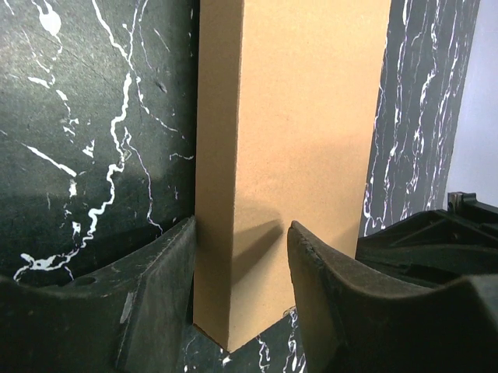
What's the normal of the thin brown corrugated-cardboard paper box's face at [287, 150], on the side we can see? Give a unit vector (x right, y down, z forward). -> [0.69, 0.20, -0.69]
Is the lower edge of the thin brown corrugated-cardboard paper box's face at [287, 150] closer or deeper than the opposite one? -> deeper
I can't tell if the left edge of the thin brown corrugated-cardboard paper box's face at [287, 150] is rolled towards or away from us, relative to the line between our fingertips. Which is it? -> towards us
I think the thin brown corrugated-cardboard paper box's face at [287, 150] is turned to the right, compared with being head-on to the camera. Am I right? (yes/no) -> yes
